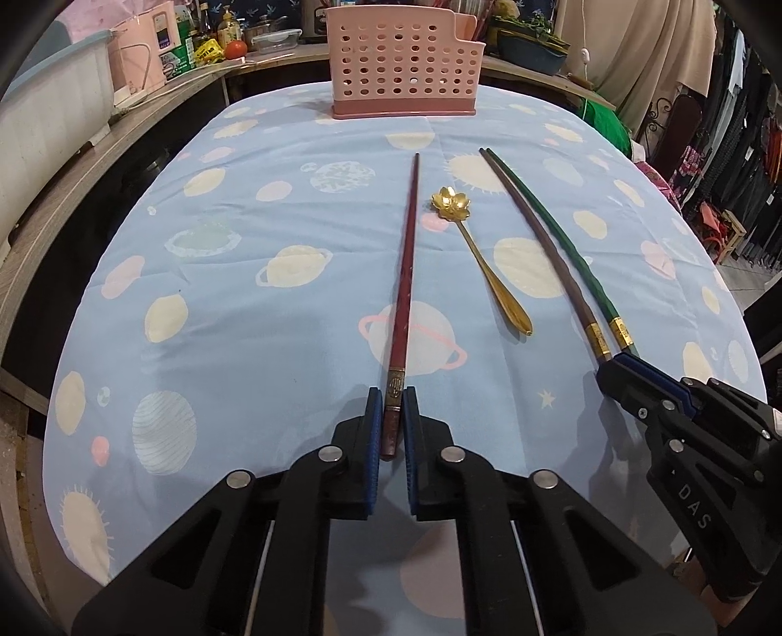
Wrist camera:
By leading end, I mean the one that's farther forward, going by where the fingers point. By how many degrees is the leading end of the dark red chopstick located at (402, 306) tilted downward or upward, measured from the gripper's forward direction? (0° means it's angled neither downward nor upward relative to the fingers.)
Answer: Up by 43 degrees
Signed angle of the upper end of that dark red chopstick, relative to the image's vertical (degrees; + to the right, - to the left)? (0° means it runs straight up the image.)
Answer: 6
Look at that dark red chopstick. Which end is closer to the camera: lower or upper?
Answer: Lower
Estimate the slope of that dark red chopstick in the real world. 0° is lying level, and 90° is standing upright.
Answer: 0 degrees
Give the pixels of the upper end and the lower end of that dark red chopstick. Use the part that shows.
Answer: (417, 153) and (386, 460)
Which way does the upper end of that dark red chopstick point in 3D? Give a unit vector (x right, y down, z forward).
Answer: (0.10, -0.85, 0.52)
